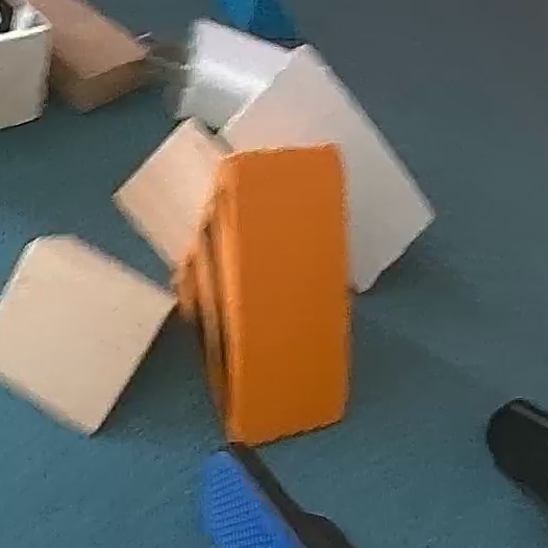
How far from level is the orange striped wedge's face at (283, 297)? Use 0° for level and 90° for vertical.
43 deg
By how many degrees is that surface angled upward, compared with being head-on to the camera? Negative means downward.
-11
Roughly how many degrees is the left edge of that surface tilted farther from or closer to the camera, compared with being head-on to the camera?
30 deg closer
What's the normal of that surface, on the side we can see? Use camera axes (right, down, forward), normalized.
x=0.47, y=0.13, z=-0.87
